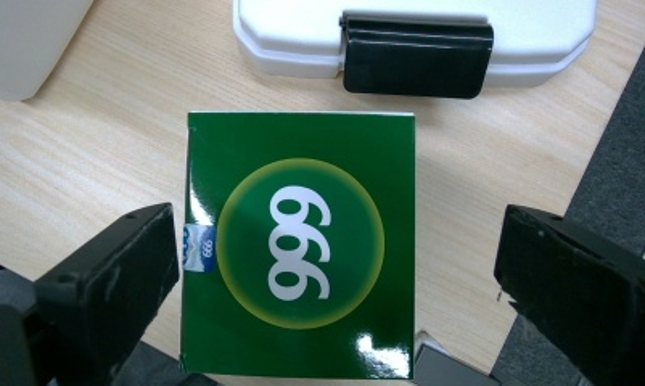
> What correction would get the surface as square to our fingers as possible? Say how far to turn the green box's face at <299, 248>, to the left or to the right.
Turn it 2 deg right.
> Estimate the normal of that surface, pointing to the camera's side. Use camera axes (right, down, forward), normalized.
x=0.03, y=-0.05, z=-1.00
